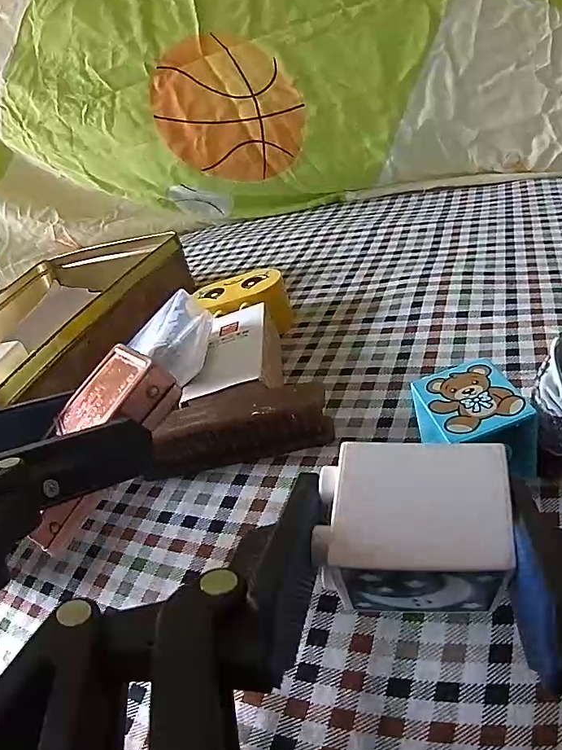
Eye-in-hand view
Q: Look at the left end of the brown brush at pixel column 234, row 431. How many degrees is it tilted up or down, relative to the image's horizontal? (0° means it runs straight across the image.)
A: Down by 15 degrees
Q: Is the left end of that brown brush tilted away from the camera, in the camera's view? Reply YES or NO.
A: YES
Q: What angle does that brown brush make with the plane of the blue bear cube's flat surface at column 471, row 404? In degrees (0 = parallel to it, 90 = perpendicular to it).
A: 0 degrees
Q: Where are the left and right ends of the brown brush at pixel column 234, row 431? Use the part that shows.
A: column 140, row 455 and column 328, row 406
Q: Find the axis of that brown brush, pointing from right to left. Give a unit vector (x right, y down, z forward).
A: (-0.96, 0.26, 0.14)
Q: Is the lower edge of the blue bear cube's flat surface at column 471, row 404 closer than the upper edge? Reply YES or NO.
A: YES
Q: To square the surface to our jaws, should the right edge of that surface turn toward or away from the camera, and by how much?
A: Turn it away from the camera by 10 degrees
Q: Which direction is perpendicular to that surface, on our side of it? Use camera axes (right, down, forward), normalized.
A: (-0.30, -0.80, -0.52)
